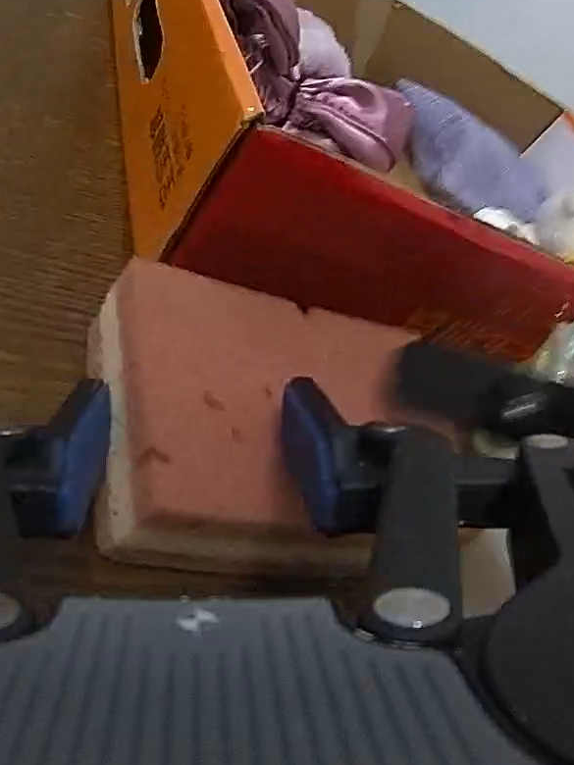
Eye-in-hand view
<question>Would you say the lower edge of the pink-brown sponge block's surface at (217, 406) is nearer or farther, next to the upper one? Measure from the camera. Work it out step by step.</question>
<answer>Normal (right, down, forward): [0.50, -0.57, -0.66]
Result: nearer</answer>
